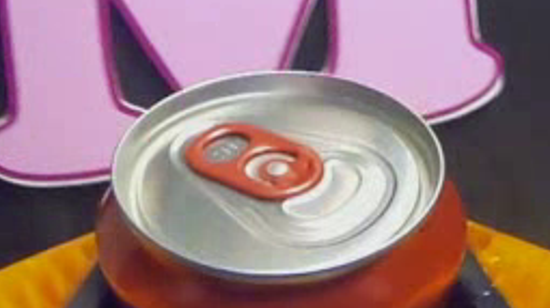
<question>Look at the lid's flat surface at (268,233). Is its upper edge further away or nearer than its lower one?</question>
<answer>further away</answer>
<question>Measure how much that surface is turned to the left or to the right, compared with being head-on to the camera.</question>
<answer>3 degrees left</answer>
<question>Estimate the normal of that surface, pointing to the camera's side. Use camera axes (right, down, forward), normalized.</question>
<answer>[-0.04, -0.57, -0.82]</answer>
